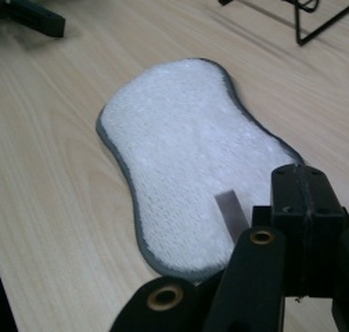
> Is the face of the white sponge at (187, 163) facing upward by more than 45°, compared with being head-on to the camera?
No.
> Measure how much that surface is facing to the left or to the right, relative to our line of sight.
To the left by 24°.
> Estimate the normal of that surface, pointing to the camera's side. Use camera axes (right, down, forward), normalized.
(-0.37, -0.52, -0.77)
